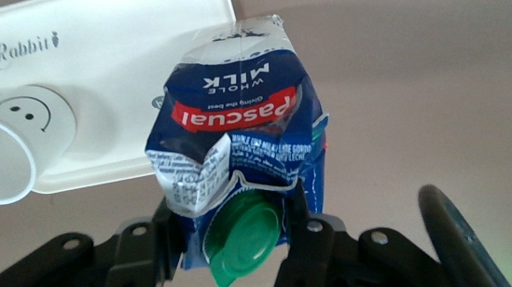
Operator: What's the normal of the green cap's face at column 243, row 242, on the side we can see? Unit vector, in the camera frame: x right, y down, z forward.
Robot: x=0.44, y=0.38, z=-0.81
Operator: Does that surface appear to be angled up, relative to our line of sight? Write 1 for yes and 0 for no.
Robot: 0
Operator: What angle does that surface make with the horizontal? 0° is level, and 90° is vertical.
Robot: 29°
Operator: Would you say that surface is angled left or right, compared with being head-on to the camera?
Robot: right
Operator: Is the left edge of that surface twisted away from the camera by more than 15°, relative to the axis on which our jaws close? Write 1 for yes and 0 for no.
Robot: 0
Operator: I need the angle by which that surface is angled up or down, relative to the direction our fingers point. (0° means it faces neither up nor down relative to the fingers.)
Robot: 7° down
